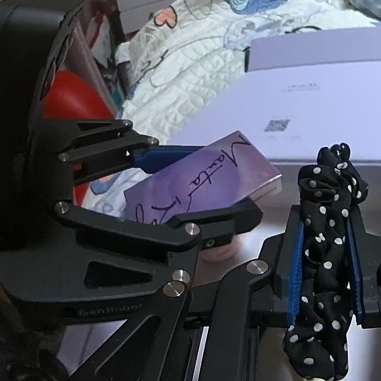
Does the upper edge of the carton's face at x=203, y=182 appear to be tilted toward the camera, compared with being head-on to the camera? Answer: No.
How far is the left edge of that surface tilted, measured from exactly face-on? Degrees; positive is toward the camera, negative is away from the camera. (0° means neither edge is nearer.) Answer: -19
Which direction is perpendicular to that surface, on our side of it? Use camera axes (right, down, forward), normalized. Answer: (-0.30, -0.57, -0.76)
